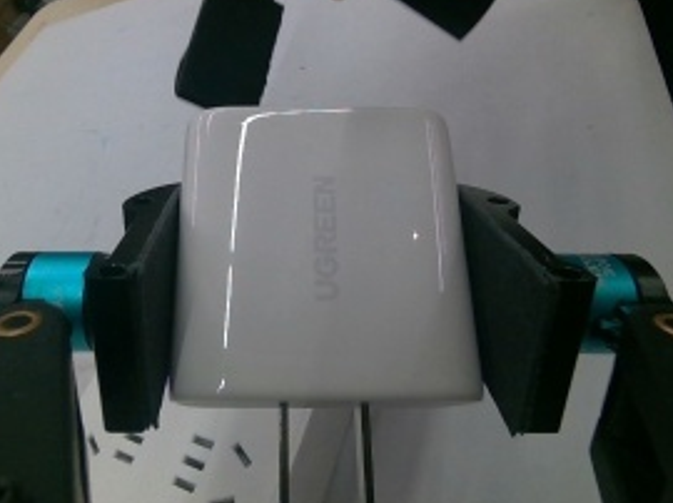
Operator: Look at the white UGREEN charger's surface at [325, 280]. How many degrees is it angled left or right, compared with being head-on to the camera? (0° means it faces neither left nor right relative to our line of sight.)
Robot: 4 degrees right
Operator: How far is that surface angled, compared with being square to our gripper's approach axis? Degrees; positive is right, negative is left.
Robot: -2
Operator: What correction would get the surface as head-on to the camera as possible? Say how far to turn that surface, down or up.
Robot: turn it 11 degrees down
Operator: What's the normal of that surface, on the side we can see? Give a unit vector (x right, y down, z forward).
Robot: [0.09, -0.25, -0.97]
